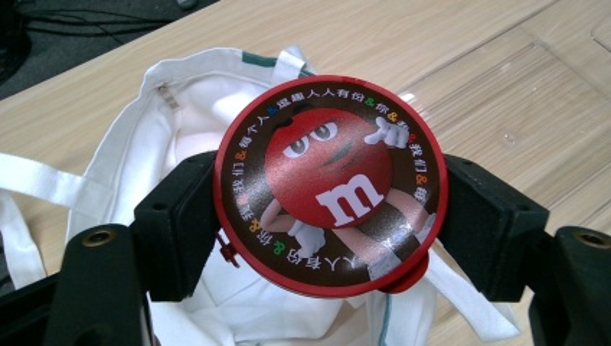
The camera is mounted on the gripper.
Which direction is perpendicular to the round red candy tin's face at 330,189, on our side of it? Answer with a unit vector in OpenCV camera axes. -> x=0.00, y=-0.32, z=-0.95
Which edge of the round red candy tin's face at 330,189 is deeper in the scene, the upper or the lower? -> Upper
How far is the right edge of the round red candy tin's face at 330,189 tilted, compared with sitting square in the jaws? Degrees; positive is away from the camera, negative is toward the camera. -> 0
